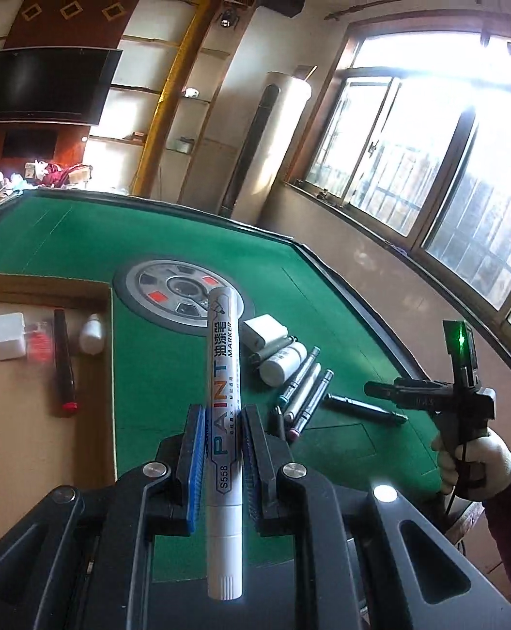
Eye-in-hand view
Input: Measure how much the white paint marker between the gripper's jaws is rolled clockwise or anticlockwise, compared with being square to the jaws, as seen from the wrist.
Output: 0 degrees
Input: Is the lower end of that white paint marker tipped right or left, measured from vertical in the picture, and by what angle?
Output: 0 degrees
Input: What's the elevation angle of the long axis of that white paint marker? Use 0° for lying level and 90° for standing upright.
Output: 28 degrees
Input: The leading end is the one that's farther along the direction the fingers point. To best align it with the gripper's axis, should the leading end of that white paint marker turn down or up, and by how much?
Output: Turn it down by 50 degrees
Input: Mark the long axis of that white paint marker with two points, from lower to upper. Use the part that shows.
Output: [222, 600] and [224, 285]
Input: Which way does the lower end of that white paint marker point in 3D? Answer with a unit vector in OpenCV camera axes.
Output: x=0.05, y=0.88, z=-0.47
